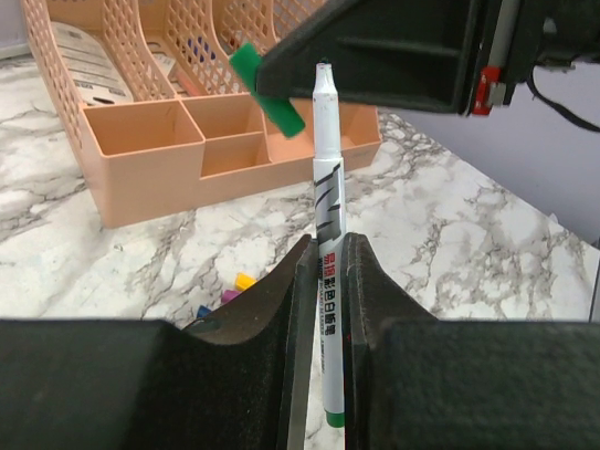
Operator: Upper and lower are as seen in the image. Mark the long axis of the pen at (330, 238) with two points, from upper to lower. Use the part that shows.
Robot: (326, 63) and (333, 427)
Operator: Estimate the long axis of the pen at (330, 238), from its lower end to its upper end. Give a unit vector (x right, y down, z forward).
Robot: (-0.04, -0.96, -0.26)
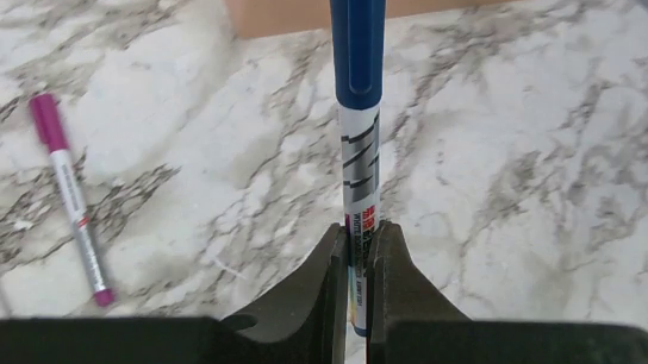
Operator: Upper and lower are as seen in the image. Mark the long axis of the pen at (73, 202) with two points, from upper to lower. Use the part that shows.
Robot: (39, 94) and (106, 306)
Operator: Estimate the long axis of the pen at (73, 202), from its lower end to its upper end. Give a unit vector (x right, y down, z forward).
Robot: (-0.38, -0.90, 0.21)
